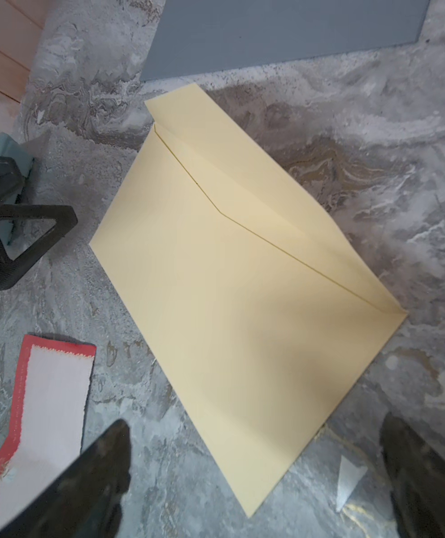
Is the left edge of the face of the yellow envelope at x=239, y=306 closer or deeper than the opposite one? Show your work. Normal (right, down, forward): x=-0.63, y=-0.18, z=-0.76
Result: deeper
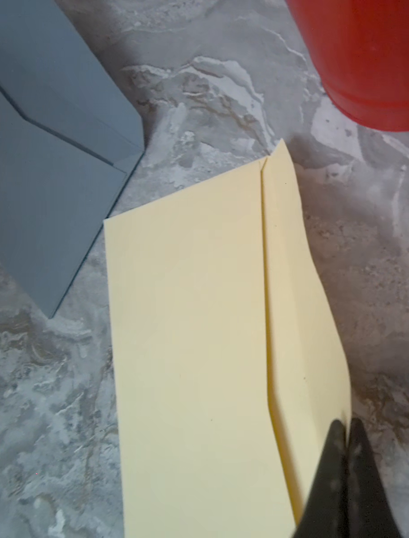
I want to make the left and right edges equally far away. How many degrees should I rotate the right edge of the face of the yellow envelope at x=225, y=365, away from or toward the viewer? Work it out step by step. Normal (right, down, forward): x=-0.67, y=-0.11, z=-0.73
Result: turn it away from the viewer by 39°
